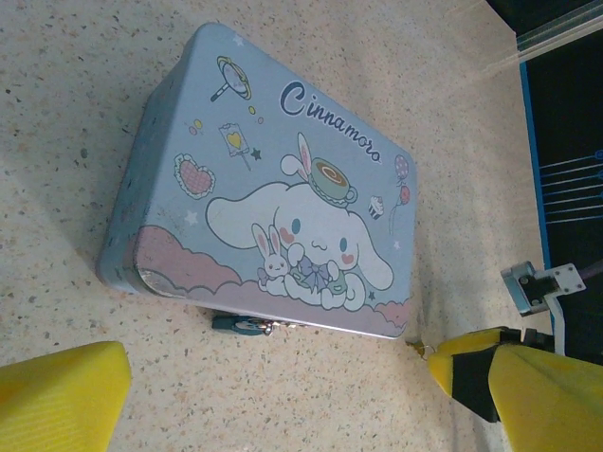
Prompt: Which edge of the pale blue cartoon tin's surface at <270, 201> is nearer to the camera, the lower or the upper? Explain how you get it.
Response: Normal (right, down, forward): [0.64, -0.13, -0.76]
Result: lower

